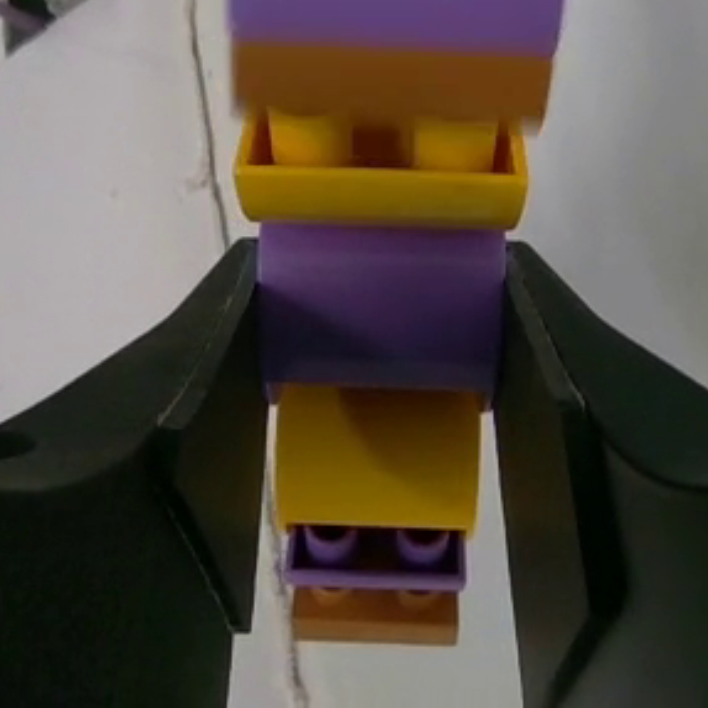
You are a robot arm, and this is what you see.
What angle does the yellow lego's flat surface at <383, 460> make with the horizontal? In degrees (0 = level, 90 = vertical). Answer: 50 degrees
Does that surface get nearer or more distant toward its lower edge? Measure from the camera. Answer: more distant
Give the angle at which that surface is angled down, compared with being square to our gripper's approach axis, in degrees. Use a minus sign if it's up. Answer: -27
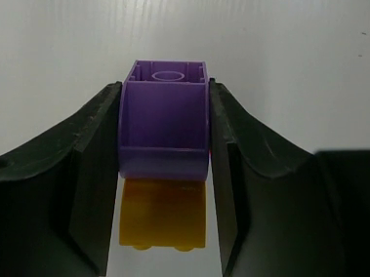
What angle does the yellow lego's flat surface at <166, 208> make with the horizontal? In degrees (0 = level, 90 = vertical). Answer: 13 degrees
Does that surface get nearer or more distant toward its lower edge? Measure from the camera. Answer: more distant
